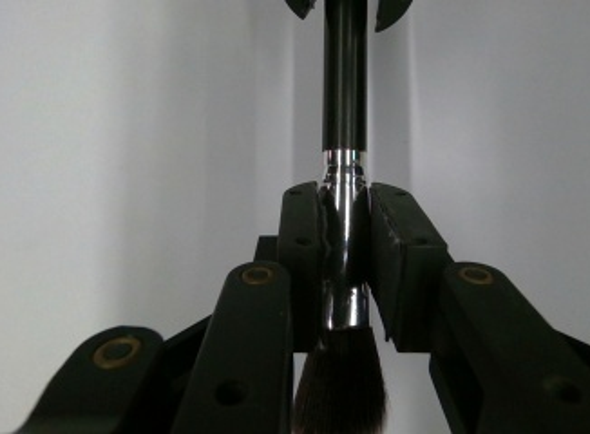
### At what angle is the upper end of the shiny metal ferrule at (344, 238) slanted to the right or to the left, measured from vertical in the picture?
Left by 2 deg

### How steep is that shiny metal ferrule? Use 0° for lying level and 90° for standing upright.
4 deg

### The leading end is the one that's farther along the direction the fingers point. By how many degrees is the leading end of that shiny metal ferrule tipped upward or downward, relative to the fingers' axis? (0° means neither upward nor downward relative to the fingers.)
Up by 72 deg

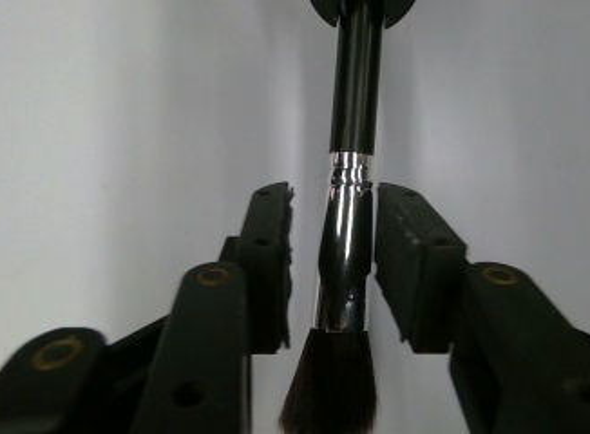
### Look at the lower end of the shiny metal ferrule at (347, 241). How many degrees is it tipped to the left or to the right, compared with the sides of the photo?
Left by 5 deg

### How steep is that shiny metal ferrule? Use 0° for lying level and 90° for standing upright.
6 deg

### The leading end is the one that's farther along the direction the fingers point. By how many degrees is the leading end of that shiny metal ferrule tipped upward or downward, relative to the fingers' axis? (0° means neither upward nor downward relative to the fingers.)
Up by 73 deg

